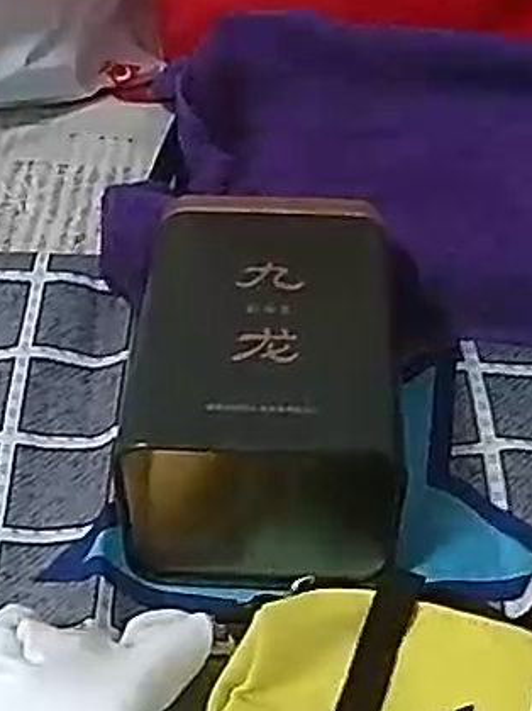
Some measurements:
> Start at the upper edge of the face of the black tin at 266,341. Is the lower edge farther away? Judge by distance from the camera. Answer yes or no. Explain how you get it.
Normal (right, down, forward): (0.00, -0.74, -0.68)
Result: no
